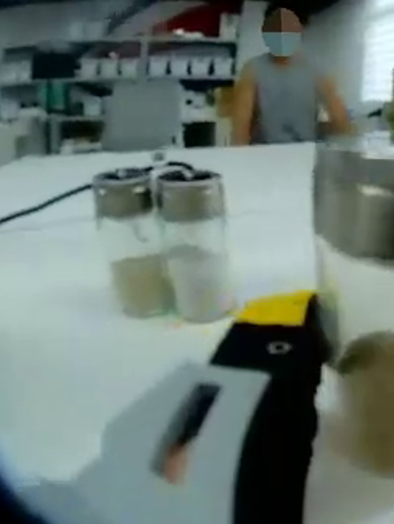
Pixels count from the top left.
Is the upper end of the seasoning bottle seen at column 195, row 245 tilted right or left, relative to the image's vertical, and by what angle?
Left by 9°

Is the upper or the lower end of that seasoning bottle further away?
The lower end

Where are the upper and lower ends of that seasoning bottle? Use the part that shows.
column 187, row 168 and column 210, row 321

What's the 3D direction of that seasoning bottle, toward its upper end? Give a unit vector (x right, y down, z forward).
[-0.12, -0.91, -0.40]

